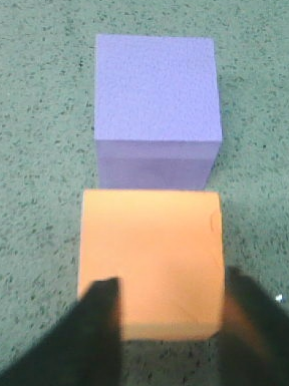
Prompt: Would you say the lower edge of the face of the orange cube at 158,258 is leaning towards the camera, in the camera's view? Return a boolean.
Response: True

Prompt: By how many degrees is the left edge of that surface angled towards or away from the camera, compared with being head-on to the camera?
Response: Towards by 3°

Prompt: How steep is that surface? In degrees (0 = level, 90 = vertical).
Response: 1°

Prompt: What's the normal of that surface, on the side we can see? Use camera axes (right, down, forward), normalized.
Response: (0.03, -0.38, -0.92)

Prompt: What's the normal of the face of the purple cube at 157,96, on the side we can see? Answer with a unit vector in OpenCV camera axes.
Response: (0.03, -0.39, -0.92)

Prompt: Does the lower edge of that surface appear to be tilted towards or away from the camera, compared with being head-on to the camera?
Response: Towards

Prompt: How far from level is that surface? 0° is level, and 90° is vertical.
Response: 1°

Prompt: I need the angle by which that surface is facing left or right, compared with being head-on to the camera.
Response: Right by 4°

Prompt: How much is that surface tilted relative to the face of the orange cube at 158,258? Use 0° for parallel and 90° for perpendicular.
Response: 1°

